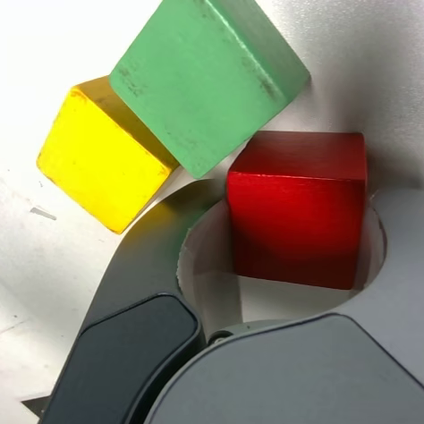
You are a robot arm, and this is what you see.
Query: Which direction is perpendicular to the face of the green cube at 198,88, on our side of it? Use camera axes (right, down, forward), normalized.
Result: x=-0.33, y=0.49, z=-0.80
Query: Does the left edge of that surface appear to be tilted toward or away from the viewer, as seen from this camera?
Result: away
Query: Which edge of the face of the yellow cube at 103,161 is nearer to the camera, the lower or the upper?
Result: upper
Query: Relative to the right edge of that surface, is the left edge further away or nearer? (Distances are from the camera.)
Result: further away
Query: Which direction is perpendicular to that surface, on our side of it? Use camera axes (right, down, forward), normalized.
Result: x=-0.33, y=0.49, z=-0.81
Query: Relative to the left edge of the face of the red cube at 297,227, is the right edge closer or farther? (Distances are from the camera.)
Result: closer
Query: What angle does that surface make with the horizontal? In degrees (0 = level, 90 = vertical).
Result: 4 deg
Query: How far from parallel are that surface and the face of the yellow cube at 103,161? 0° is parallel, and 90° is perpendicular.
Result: 4 deg
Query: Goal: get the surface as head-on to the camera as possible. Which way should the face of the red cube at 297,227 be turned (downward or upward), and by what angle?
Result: turn it 28 deg up
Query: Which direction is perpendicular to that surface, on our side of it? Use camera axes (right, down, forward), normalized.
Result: x=-0.33, y=0.43, z=-0.84
